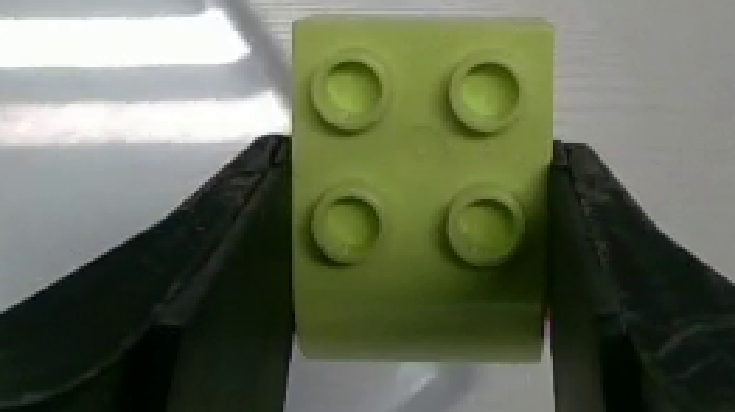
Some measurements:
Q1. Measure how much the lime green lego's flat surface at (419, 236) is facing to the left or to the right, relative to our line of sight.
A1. left by 2°

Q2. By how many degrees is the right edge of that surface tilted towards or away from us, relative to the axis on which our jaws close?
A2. away by 1°

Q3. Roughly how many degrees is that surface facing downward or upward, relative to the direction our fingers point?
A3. up by 41°

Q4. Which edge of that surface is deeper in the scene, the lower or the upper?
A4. lower

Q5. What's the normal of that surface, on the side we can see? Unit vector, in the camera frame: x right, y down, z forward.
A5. [-0.08, 0.31, -0.95]

